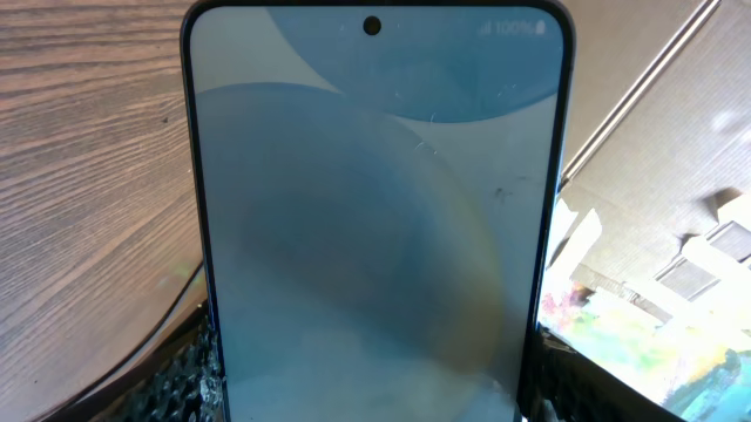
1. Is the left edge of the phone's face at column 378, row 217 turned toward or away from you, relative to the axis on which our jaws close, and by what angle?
Away by 1 degree.
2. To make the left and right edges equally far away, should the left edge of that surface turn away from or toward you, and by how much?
Turn it toward me by 1 degree.
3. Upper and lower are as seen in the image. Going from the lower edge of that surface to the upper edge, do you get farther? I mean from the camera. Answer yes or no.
No.
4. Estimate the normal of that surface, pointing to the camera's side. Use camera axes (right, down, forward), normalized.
x=-0.03, y=0.28, z=-0.96
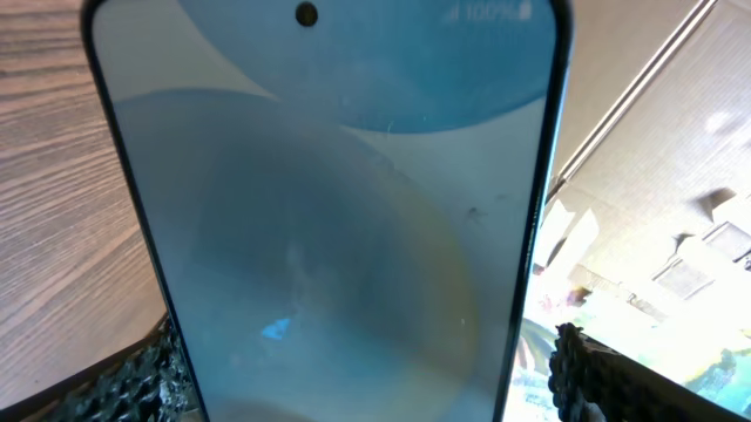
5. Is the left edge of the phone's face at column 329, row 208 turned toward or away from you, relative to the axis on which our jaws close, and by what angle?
Away by 3 degrees.
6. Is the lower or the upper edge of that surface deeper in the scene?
Lower.
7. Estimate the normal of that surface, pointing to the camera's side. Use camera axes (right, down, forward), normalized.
x=-0.05, y=0.44, z=-0.90
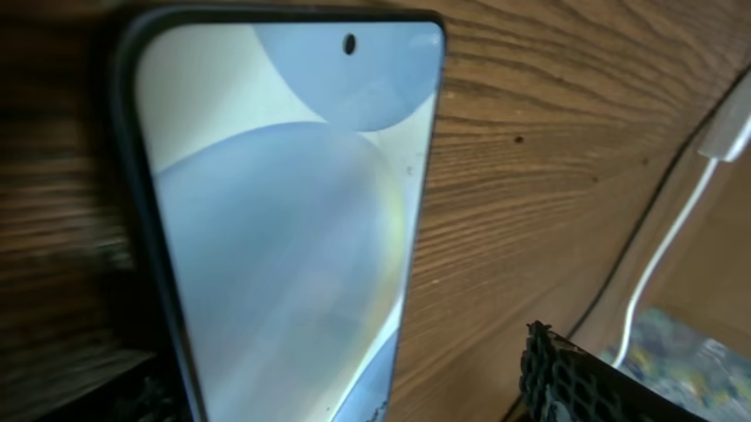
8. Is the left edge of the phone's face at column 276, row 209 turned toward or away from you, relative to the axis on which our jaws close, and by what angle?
Toward by 43 degrees.
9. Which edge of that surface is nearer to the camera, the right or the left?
Left.
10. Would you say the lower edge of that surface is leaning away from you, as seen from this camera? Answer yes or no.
Yes.
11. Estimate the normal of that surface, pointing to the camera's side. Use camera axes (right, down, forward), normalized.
x=0.68, y=0.39, z=-0.63
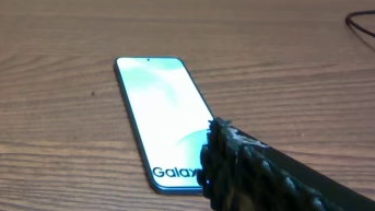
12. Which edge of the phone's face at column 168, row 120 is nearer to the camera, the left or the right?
Left.
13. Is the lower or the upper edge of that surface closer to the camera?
Lower.
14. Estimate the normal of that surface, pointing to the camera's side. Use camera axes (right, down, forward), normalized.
x=0.27, y=-0.71, z=-0.65
